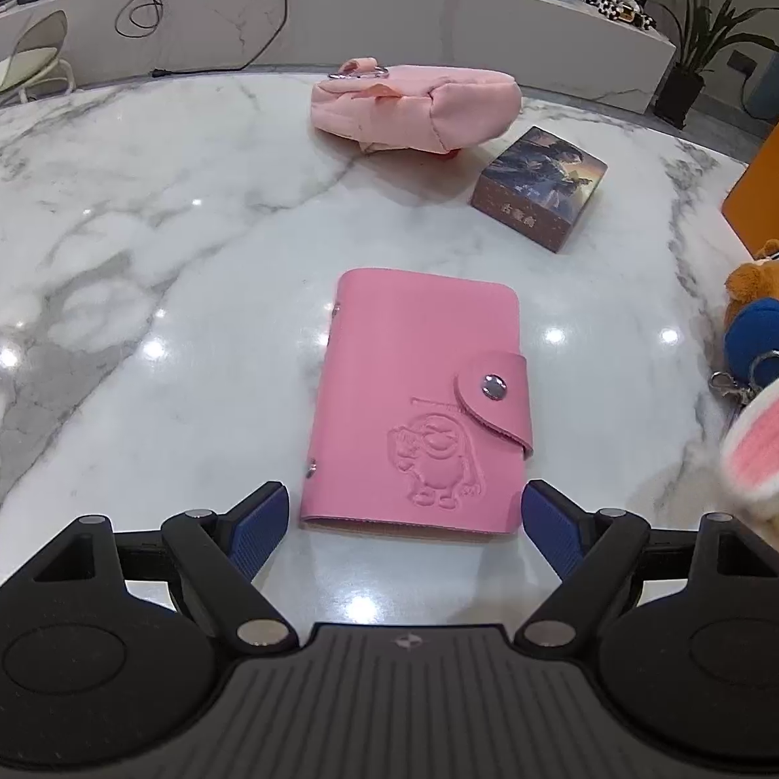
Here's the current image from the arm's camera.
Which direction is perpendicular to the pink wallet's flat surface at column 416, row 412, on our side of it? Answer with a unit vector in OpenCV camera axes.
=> [0.08, -0.49, -0.87]
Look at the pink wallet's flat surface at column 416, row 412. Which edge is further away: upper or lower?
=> The upper edge.
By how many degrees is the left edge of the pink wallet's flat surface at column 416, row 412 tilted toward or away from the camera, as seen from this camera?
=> Toward the camera by 8 degrees.
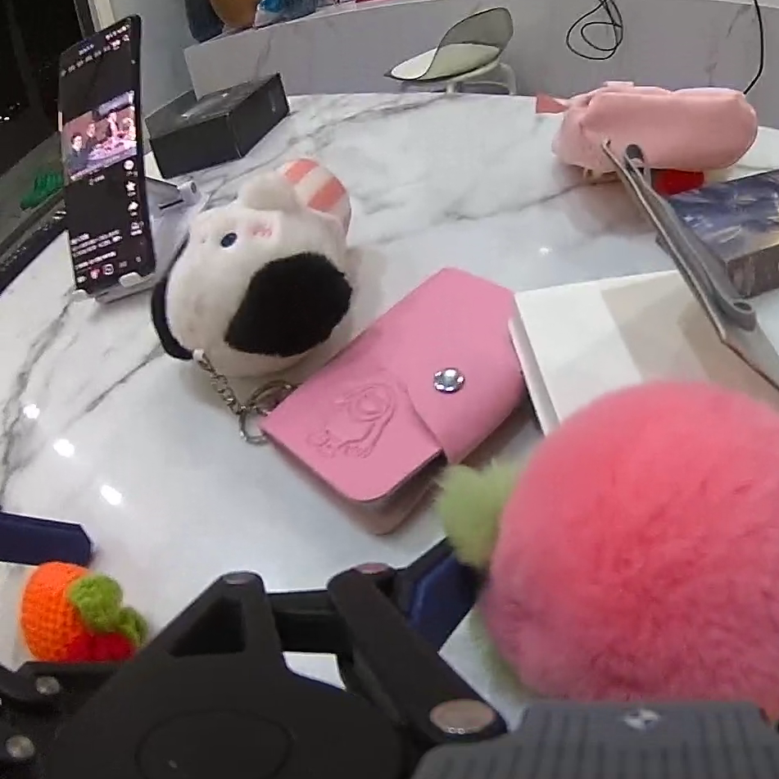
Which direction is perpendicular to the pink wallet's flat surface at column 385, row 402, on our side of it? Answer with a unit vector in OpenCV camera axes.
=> [-0.32, -0.68, -0.66]
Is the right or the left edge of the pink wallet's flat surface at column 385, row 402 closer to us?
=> The right edge.
